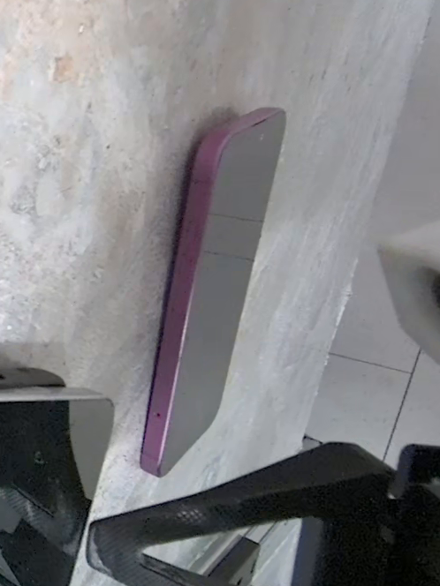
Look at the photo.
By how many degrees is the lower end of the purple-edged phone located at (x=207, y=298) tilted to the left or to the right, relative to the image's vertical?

12 degrees to the left

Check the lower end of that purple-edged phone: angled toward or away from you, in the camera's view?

Away from me

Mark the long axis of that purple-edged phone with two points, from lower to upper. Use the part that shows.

(x=168, y=479) and (x=247, y=107)

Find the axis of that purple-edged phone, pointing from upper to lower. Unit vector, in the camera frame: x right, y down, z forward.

x=-0.17, y=0.92, z=0.34

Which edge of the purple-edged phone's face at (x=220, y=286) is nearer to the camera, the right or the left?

The left edge

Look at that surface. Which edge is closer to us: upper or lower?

The upper edge

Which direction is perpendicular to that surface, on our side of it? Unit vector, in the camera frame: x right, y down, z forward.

x=0.93, y=0.27, z=-0.24

